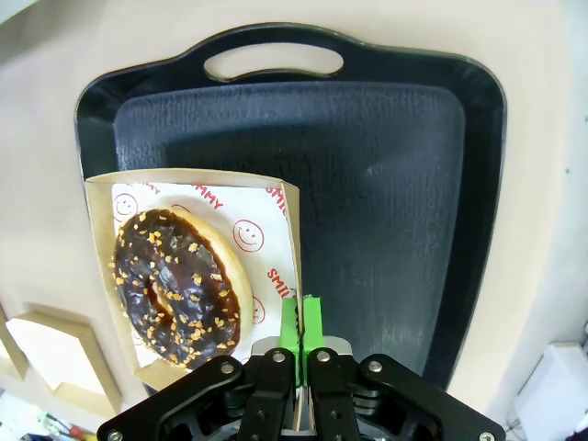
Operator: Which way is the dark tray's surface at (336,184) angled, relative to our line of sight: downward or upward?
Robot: Downward.
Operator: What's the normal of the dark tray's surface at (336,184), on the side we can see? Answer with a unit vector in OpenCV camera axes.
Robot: (-0.11, 0.34, -0.93)
